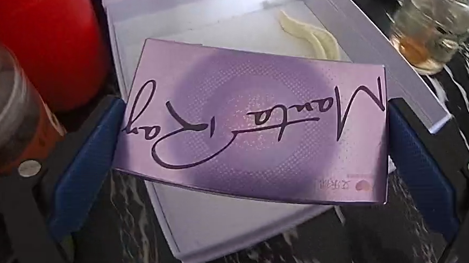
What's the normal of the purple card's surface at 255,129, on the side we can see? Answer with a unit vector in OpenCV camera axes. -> (-0.06, -0.21, -0.98)
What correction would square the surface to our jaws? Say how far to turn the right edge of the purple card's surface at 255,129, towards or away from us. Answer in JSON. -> {"turn": "away", "degrees": 2}
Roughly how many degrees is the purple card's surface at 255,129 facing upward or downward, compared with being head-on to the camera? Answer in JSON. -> {"direction": "up", "degrees": 12}
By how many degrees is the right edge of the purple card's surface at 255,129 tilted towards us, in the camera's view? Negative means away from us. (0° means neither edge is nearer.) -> 0
